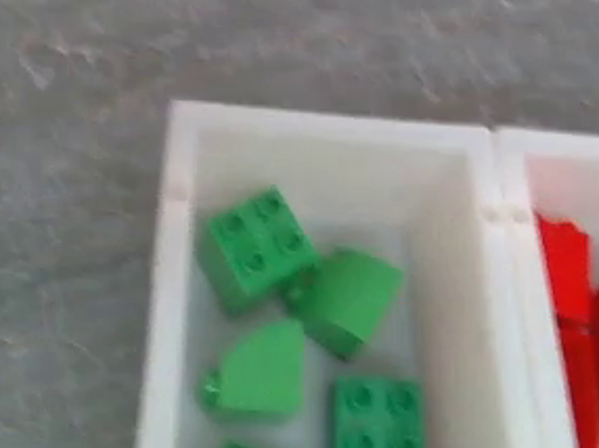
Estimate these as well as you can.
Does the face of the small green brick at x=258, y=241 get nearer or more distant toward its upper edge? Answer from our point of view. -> more distant
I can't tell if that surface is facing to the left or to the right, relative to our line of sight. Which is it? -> to the right
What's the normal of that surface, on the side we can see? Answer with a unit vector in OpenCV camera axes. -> [0.20, -0.33, -0.92]
